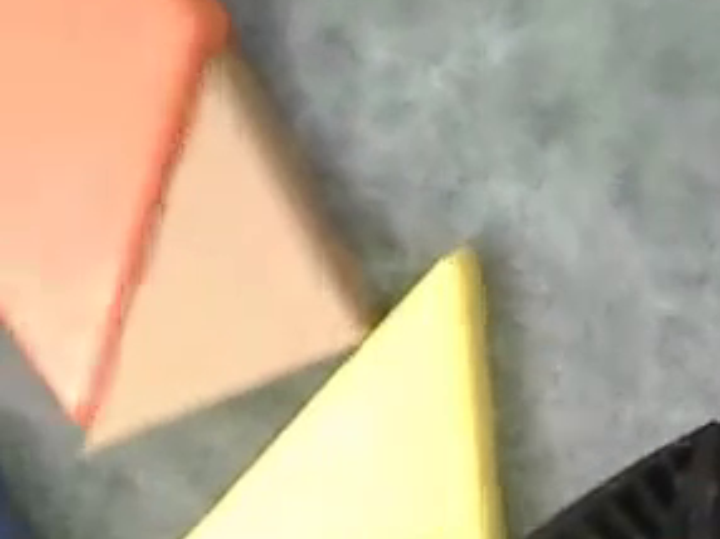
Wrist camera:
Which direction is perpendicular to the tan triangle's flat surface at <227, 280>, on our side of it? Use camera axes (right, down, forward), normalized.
(-0.29, 0.19, -0.94)
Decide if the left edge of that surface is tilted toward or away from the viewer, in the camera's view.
away
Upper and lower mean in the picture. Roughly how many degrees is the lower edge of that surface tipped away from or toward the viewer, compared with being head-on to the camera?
away by 13 deg
